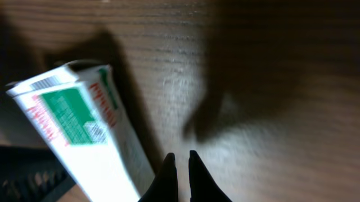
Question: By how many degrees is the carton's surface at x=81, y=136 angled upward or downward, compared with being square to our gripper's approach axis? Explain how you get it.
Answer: Normal (right, down, forward): (-0.24, 0.43, -0.87)
Fingers: (0.00, -0.42, 0.91)
Result: Downward by 2°.

